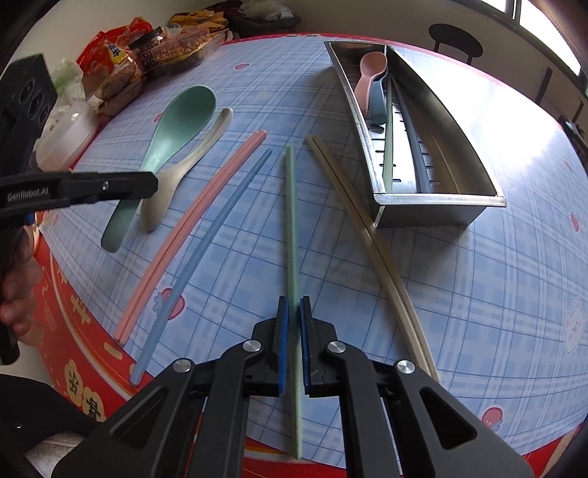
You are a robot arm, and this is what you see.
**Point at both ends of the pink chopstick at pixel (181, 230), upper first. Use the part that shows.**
(264, 131) and (118, 342)

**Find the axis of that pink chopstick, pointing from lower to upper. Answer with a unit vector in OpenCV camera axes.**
[0.51, -0.81, 0.28]

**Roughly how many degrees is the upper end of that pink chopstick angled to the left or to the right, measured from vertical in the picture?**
35° right

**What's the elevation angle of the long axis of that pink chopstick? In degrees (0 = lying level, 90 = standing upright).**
0°

